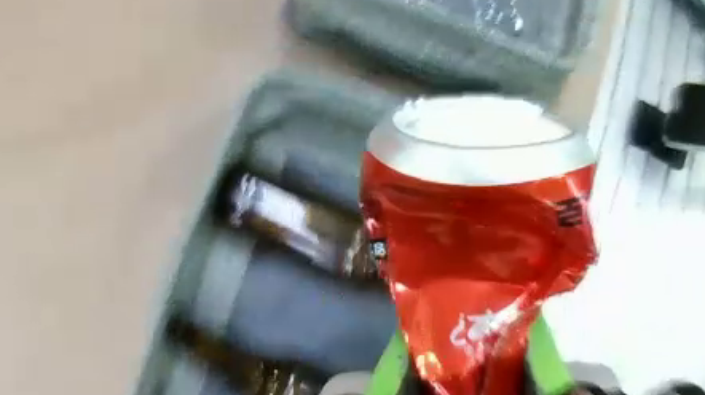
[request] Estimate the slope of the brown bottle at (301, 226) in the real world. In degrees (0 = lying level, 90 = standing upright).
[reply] 2°
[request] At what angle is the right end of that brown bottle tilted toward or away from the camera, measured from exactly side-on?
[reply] 4° toward the camera
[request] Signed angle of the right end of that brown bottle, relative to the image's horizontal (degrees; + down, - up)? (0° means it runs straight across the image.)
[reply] 26
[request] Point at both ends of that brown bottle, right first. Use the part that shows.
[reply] (381, 265) and (222, 187)
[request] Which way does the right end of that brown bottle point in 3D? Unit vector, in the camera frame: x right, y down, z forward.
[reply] x=0.90, y=0.44, z=-0.01
